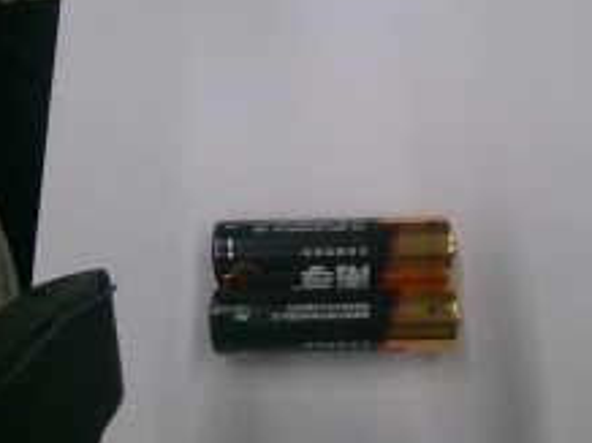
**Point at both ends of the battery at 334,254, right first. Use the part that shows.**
454,251 and 213,256

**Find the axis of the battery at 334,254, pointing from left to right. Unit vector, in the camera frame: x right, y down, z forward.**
(1.00, -0.02, -0.09)

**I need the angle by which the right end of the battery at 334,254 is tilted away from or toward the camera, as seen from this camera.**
1 degree toward the camera.

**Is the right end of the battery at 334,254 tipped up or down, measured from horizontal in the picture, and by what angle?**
1 degree up.

